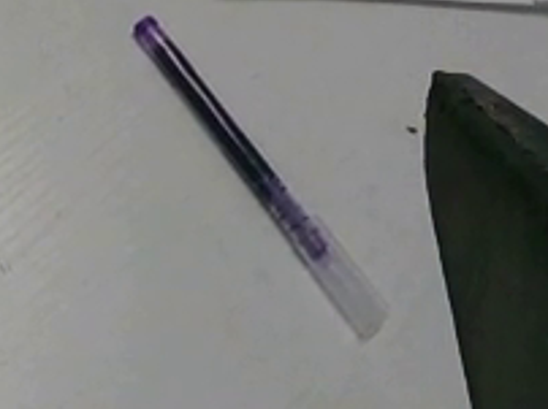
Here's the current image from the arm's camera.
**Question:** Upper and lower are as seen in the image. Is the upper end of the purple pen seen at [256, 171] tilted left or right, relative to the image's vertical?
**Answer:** Left

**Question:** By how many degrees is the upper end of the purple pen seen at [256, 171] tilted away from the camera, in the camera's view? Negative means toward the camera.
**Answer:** 2

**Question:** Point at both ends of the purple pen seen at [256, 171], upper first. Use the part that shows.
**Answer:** [140, 21] and [379, 330]

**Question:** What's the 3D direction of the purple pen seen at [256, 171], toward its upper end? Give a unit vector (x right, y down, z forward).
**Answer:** x=-0.61, y=-0.79, z=0.01

